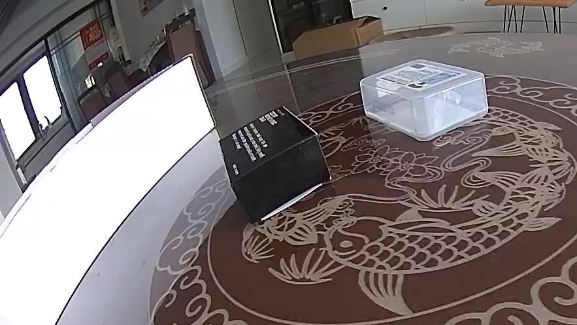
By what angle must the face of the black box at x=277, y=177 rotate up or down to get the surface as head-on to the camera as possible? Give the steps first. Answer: Normal (right, down, forward): (0.20, 0.27, -0.94)
Result: Turn it up by 18 degrees
